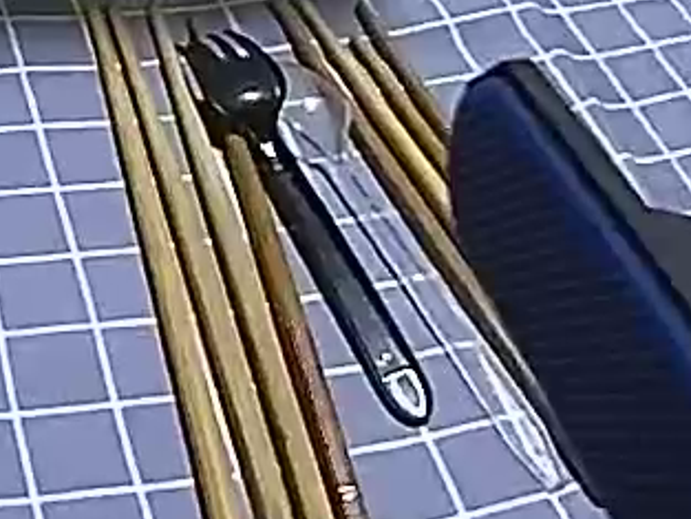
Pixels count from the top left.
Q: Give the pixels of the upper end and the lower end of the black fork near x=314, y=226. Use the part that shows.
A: x=203, y=26 and x=421, y=426
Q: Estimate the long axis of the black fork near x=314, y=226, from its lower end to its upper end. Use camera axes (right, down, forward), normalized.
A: [-0.43, -0.77, 0.47]
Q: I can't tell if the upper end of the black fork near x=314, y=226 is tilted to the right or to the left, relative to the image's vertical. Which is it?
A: to the left
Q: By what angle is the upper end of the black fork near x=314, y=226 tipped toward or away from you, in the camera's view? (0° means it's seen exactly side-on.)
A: away from me by 31 deg
